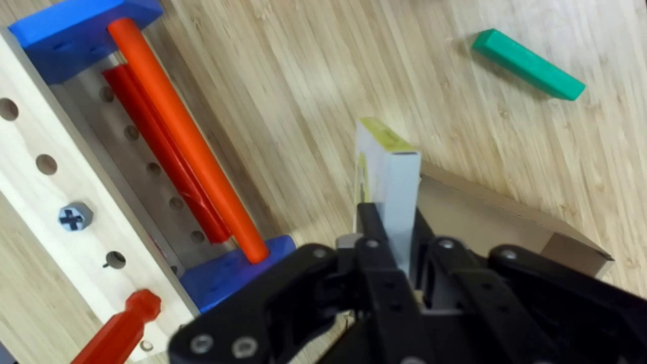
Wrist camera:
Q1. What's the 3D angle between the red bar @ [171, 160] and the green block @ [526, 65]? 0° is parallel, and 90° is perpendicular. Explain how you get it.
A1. Ends: lower [223, 242]; upper [113, 67]
Axis, upper to lower (right, down, forward): x=0.44, y=0.86, z=0.25
Other ends: right [577, 97]; left [478, 35]
Other axis, left to right: x=0.87, y=0.47, z=0.10
Result: 35°

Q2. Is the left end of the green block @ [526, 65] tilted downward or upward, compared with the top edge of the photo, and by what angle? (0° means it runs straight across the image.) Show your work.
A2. Ends: left [478, 35]; right [577, 97]
Result: upward by 32°

